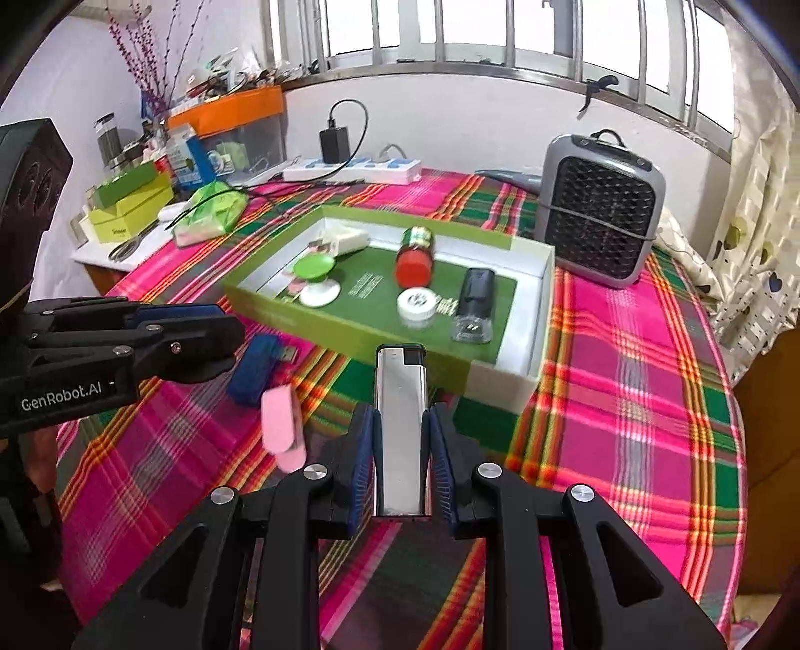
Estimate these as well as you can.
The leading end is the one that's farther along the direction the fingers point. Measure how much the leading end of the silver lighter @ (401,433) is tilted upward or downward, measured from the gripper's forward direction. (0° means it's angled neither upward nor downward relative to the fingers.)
up by 39°
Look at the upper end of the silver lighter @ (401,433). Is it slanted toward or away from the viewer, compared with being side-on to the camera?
away
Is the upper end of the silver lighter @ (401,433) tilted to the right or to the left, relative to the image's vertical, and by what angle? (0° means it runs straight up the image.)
0°
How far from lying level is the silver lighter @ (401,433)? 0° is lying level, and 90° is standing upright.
7°
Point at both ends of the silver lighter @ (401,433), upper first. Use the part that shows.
(401,344) and (402,520)
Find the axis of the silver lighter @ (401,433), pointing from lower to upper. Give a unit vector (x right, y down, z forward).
x=0.00, y=-0.78, z=0.62
